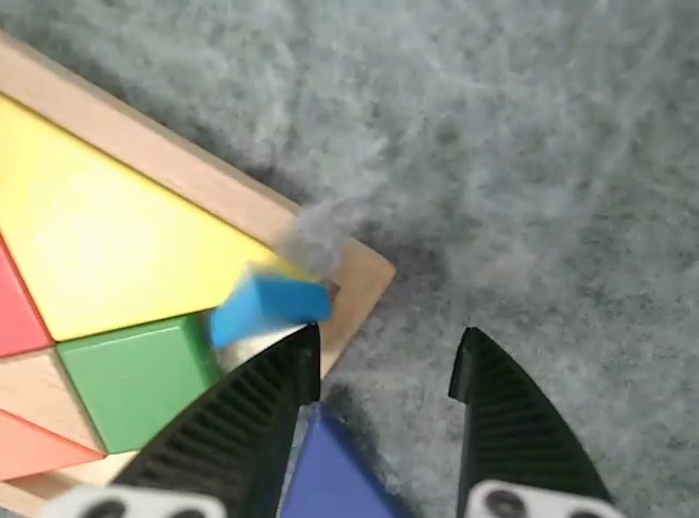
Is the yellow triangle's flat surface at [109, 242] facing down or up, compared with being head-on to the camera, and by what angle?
18° down
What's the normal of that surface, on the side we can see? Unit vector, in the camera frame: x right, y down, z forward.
[0.01, 0.31, -0.95]
